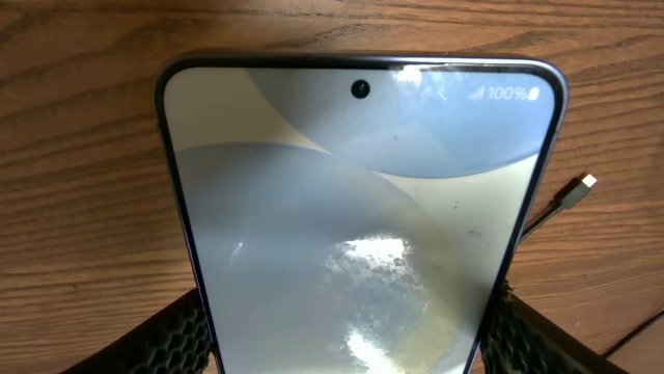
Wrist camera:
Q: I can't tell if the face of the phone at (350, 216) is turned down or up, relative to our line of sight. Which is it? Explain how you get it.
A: Normal (right, down, forward): (-0.01, 0.44, -0.90)
Result: Down
